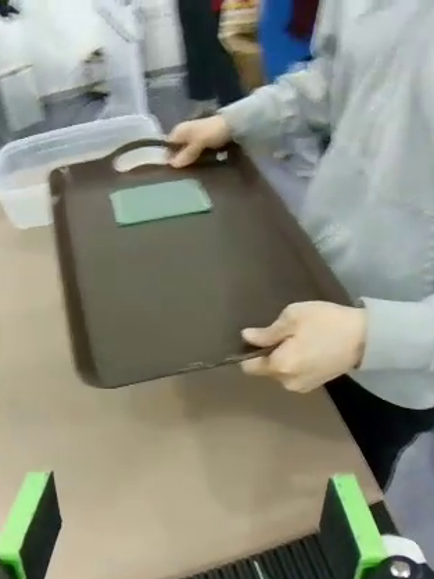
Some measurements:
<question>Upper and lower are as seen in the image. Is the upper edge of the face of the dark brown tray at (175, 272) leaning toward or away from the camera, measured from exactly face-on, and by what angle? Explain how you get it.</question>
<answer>Normal (right, down, forward): x=0.03, y=-0.69, z=-0.72
Result: 46 degrees away from the camera</answer>
